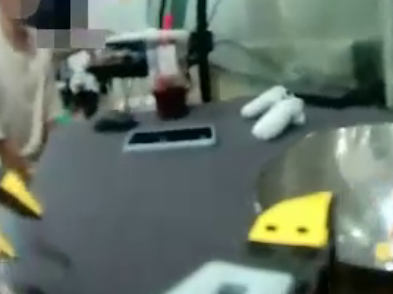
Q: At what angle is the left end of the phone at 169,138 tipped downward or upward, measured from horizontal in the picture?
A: 3° downward
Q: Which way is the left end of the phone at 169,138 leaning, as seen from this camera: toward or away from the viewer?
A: away from the viewer
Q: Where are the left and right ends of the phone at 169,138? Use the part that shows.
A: 124,140 and 215,135
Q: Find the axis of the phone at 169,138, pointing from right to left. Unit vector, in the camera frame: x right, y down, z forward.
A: [-0.98, 0.10, 0.16]
